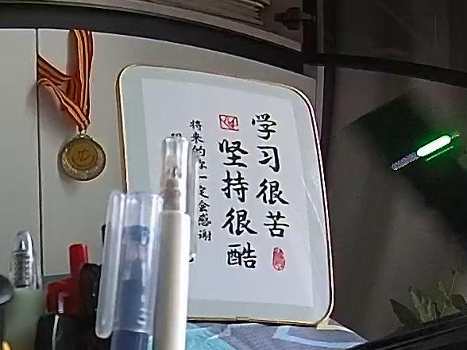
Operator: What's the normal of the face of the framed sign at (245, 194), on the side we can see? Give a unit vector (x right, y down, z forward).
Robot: [0.37, -0.33, -0.87]
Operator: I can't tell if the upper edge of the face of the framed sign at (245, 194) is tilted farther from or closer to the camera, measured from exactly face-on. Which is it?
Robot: Farther from the camera.
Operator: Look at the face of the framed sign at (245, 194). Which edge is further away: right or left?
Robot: The right edge.
